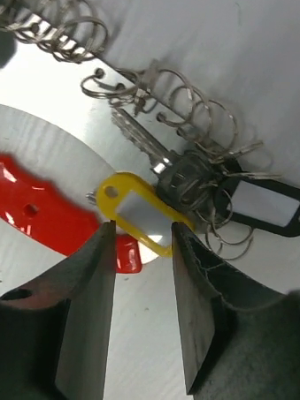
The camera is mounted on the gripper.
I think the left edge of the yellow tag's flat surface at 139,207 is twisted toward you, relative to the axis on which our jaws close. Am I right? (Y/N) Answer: N
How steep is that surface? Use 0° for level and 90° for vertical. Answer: 3°
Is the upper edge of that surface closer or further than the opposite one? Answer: closer
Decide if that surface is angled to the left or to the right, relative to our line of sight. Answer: left
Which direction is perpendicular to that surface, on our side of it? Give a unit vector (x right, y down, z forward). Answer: [-0.15, 0.36, -0.92]
